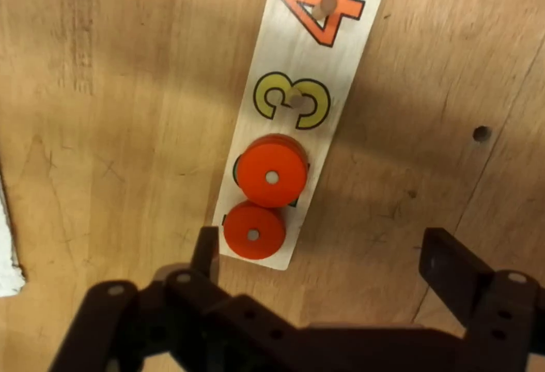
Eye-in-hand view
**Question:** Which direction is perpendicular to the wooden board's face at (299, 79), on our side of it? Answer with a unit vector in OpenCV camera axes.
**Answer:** x=-0.05, y=0.35, z=-0.94

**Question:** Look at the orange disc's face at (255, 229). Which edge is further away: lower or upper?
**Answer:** Lower.

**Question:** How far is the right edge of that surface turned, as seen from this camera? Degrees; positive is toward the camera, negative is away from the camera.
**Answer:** 6

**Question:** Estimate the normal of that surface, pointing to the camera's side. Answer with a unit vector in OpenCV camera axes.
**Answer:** x=-0.05, y=0.34, z=-0.94

